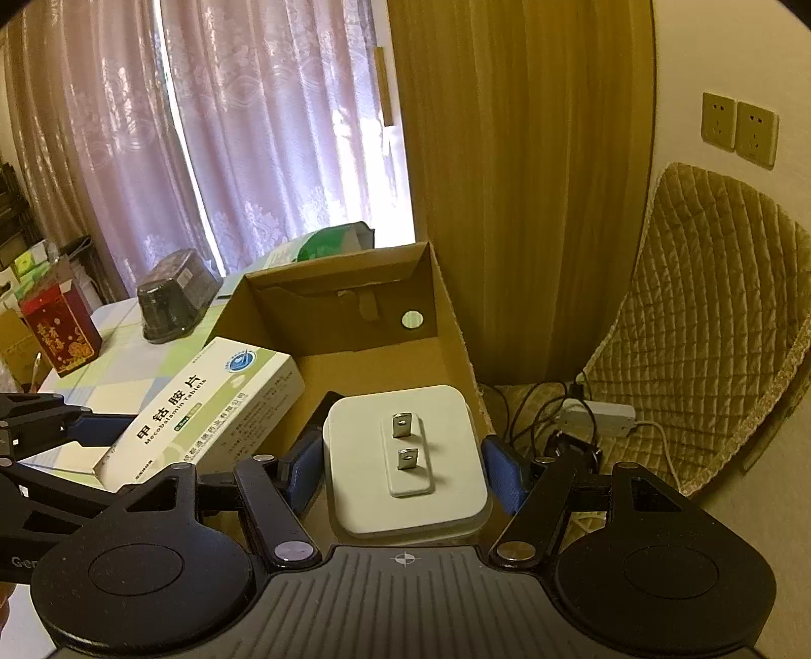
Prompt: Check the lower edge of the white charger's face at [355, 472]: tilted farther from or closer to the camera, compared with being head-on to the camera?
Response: Closer.

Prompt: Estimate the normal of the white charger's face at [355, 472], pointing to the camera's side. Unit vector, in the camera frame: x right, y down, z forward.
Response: x=0.01, y=-0.69, z=-0.73

